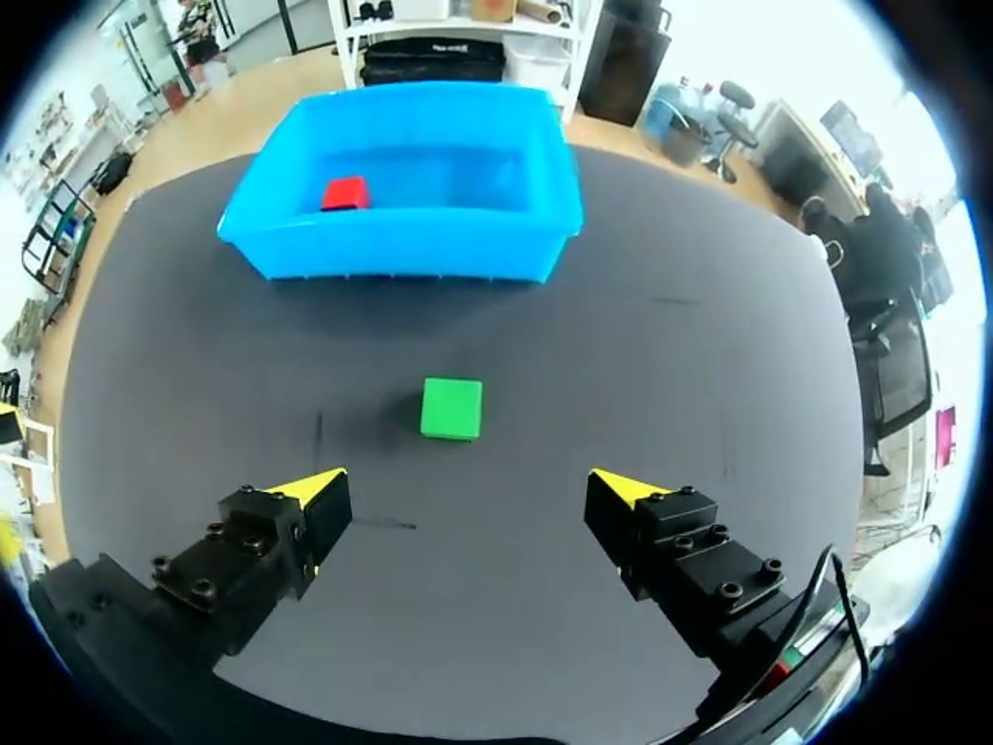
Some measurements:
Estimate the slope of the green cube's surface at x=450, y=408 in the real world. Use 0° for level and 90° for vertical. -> 6°
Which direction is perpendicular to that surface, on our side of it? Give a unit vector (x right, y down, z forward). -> x=0.20, y=-0.21, z=-0.96
